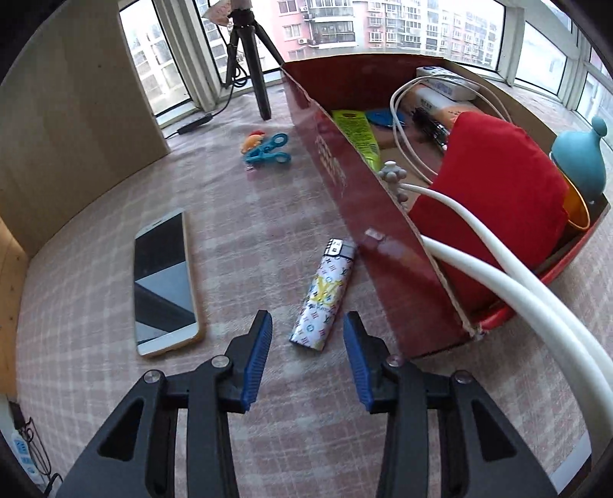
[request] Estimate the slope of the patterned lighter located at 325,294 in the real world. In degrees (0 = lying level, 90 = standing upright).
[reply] 0°
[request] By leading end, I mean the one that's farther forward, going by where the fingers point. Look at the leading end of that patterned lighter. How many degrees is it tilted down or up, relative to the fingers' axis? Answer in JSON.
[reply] {"direction": "up", "degrees": 49}
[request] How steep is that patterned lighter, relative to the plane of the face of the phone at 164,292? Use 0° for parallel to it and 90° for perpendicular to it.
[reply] 0°
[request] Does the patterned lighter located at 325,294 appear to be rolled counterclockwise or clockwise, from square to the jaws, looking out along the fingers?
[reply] clockwise
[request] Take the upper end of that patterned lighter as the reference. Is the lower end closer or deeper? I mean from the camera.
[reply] closer
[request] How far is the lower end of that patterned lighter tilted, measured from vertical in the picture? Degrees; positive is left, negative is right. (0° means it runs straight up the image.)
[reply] 19
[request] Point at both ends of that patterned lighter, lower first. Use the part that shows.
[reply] 306,348 and 344,239
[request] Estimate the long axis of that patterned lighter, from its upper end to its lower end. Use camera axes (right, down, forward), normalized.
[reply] x=-0.34, y=0.83, z=-0.43
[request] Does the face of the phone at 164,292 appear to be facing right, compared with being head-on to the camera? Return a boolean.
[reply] false
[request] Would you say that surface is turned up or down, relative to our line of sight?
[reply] up
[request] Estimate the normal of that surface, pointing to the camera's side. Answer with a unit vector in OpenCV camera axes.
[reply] x=-0.13, y=-0.49, z=-0.86
